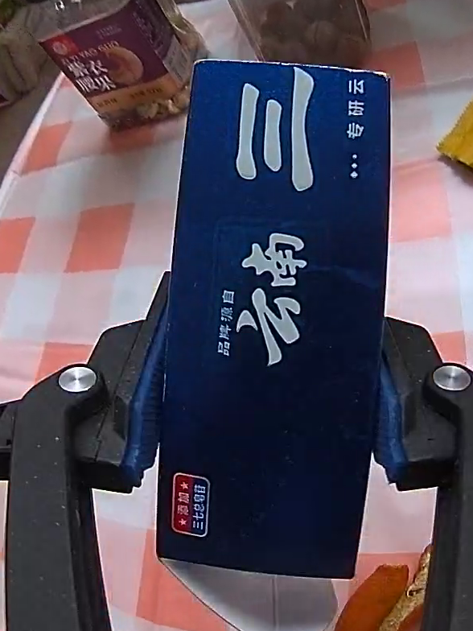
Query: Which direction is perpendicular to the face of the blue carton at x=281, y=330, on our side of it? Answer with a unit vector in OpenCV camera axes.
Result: x=-0.10, y=0.13, z=-0.99
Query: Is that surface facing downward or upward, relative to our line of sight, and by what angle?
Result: down by 9 degrees
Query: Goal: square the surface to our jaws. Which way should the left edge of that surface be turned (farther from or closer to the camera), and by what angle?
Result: turn it closer to the camera by 2 degrees
